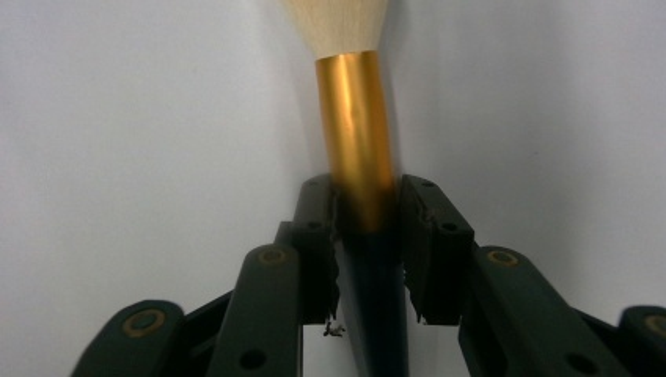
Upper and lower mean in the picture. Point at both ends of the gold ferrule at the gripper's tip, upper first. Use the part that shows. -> (344,53) and (373,231)
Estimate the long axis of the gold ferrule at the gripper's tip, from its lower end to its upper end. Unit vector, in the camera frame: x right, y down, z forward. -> (-0.18, -0.97, -0.19)
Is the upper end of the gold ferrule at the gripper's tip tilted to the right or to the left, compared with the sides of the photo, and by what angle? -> left by 9 deg
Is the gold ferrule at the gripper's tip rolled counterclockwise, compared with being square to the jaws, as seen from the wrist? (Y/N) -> Y
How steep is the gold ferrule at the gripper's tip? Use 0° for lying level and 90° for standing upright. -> 1 deg
